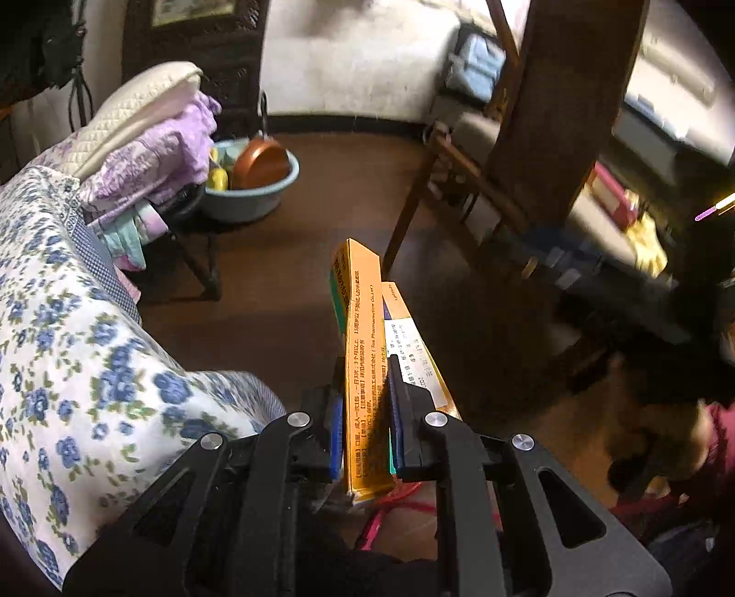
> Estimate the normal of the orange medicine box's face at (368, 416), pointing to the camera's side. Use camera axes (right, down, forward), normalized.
x=0.40, y=-0.51, z=-0.76
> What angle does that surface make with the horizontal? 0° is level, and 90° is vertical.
11°
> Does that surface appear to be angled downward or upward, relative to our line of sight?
upward
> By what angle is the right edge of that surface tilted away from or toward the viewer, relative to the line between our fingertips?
23° away from the viewer
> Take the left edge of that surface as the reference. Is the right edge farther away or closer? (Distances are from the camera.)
farther away
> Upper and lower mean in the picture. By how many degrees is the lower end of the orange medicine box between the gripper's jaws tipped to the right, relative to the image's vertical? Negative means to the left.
3
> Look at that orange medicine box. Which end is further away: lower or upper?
the upper end
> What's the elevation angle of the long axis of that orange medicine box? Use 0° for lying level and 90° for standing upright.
4°
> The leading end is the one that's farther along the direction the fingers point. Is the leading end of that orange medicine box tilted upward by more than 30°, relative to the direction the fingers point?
yes
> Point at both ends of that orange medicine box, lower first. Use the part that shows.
(372, 500) and (357, 238)
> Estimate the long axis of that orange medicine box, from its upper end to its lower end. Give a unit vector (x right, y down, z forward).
x=0.06, y=0.85, z=-0.53
